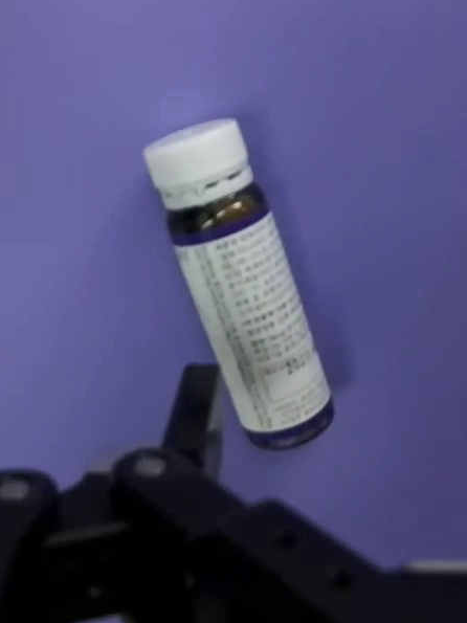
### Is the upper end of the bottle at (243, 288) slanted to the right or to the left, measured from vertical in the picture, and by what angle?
Left by 18 degrees

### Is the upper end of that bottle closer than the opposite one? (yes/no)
Yes

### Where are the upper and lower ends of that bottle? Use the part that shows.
(190, 127) and (294, 446)

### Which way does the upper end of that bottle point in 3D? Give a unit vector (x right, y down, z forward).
(-0.30, -0.89, -0.36)

